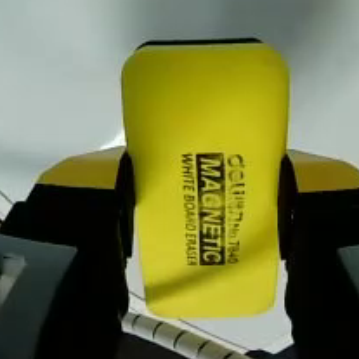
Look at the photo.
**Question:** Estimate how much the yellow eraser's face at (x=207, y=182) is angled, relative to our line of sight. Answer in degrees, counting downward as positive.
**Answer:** 25

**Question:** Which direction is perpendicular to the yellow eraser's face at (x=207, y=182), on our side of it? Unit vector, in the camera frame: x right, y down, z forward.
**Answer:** (-0.08, 0.41, -0.91)

